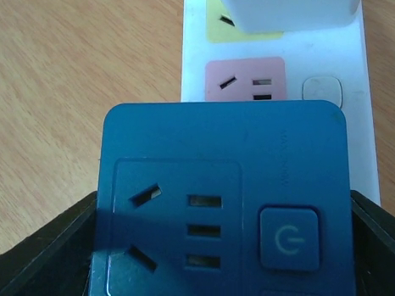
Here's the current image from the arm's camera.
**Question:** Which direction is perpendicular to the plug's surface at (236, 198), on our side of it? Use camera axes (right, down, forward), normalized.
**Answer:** x=-0.21, y=-0.06, z=-0.98

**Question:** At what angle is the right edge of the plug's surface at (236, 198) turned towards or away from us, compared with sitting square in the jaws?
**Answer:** 8 deg towards us

